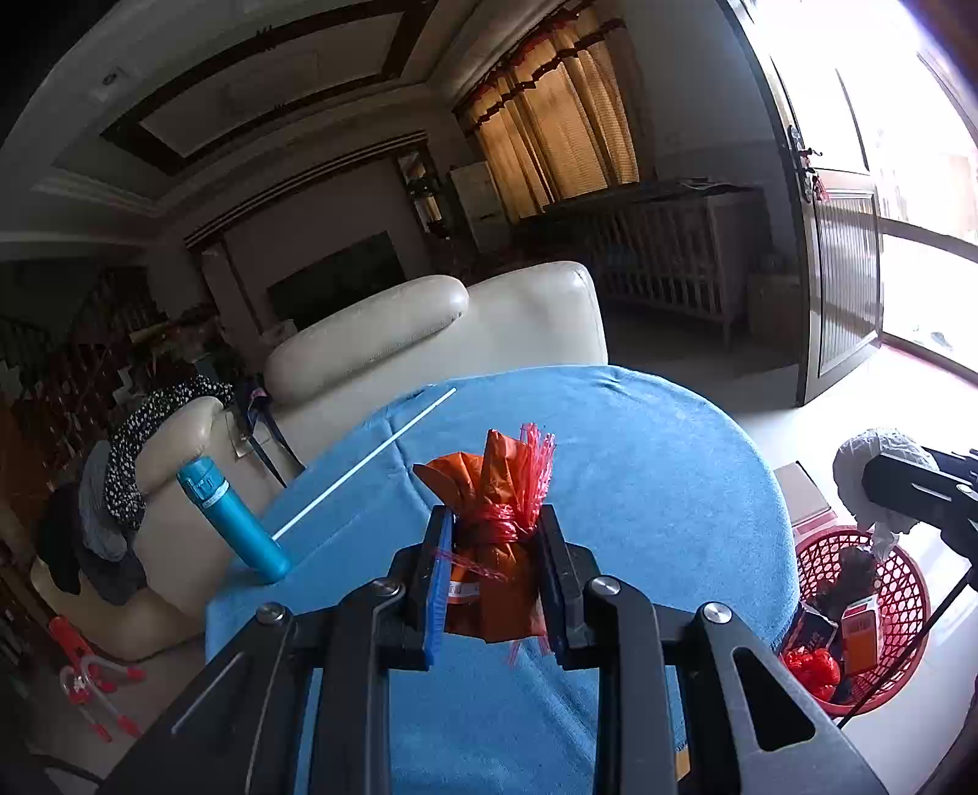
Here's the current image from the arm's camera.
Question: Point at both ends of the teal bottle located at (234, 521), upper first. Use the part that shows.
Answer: (189, 460) and (283, 578)

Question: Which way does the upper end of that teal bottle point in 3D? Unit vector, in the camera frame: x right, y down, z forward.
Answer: (-0.30, -0.85, -0.43)

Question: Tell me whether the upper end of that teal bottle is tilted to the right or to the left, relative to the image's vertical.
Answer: to the left

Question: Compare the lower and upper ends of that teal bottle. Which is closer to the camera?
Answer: the upper end

